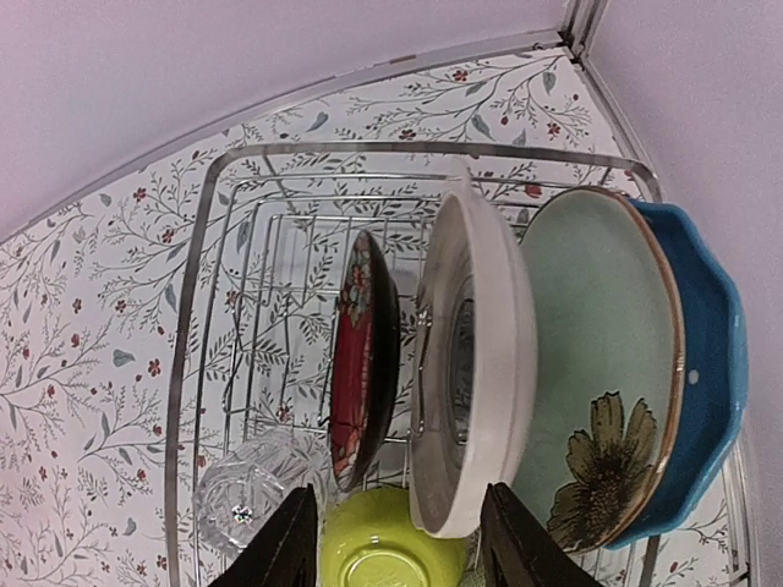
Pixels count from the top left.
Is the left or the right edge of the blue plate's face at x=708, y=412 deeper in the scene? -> left
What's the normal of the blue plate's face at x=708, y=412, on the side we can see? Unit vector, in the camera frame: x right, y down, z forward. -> x=-0.99, y=-0.12, z=-0.09
